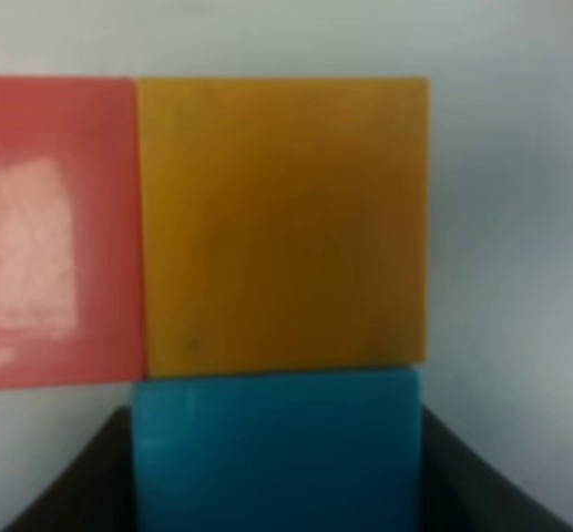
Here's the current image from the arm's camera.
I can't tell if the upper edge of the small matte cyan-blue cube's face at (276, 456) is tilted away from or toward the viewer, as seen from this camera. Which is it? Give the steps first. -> Normal (right, down, forward): x=0.17, y=0.09, z=-0.98
Result: Toward.
